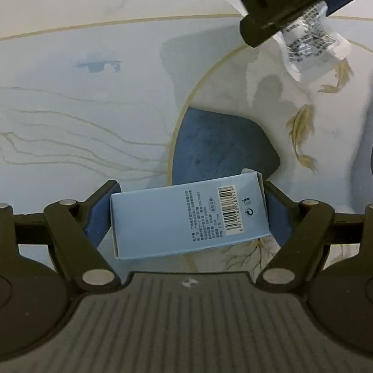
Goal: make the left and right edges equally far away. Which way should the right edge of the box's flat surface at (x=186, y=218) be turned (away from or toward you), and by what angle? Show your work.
Normal (right, down, forward): (-0.01, -0.18, -0.98)
Result: 0 degrees

